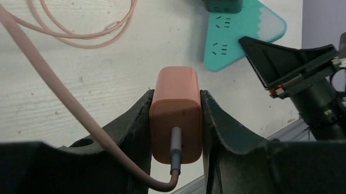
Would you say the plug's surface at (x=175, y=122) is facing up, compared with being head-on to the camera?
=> no
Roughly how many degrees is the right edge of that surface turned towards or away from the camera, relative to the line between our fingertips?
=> away from the camera by 3 degrees
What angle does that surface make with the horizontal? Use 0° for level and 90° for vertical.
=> 38 degrees
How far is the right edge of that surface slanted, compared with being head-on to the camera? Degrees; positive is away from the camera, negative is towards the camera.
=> 0
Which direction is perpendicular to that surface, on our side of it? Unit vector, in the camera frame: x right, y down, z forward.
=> [-0.01, 0.33, -0.95]
